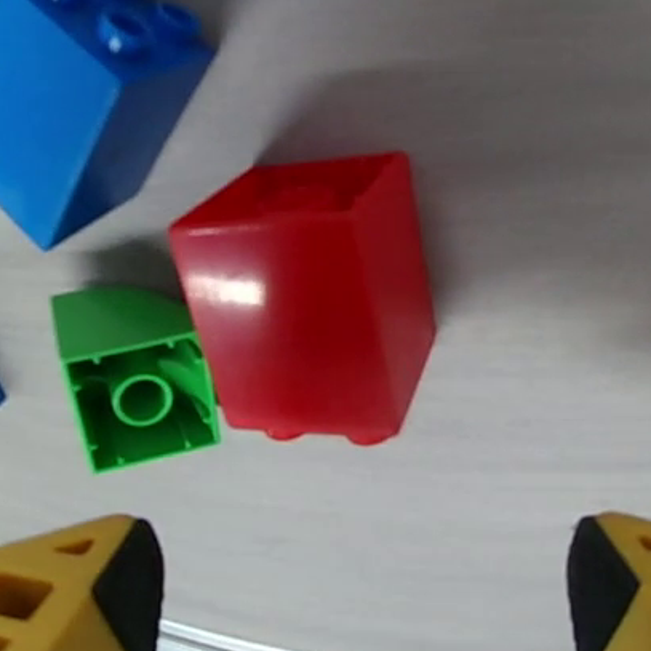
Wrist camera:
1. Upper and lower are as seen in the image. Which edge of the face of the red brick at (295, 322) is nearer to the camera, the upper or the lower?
Upper.
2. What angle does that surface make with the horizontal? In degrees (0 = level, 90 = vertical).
4 deg.
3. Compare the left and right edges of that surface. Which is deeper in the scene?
Left.
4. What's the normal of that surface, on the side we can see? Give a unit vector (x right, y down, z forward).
[-0.28, 0.46, -0.84]
